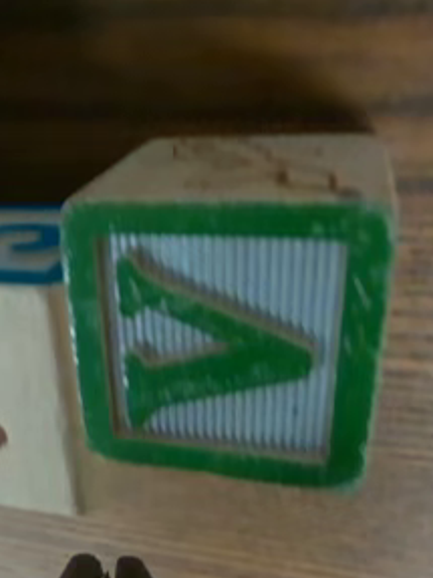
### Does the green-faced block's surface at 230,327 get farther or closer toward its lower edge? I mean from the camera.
farther

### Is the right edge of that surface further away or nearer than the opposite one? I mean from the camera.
nearer

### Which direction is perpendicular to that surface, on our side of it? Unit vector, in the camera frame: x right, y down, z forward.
[-0.17, 0.38, -0.91]

